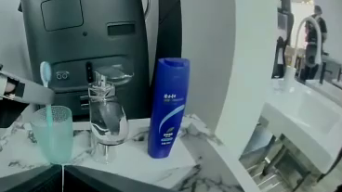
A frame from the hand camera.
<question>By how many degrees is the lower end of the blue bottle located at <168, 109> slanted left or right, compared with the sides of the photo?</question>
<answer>12 deg left.</answer>
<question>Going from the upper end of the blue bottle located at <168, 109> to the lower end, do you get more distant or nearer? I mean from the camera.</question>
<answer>More distant.</answer>
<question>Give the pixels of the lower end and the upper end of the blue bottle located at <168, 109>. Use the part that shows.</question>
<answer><154, 158> and <175, 58></answer>
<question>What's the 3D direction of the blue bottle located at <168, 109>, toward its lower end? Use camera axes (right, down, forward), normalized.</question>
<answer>x=-0.16, y=0.92, z=0.35</answer>
